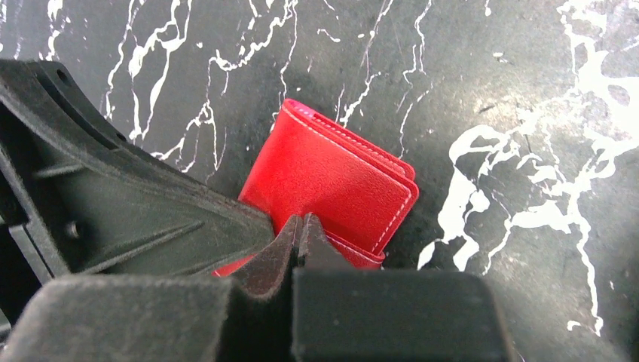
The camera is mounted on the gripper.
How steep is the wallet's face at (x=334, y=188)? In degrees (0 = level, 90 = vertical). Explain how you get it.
Normal (right, down, forward): [-0.40, 0.17, -0.90]
Up: [-0.43, 0.07, -0.90]
Result: 6 deg
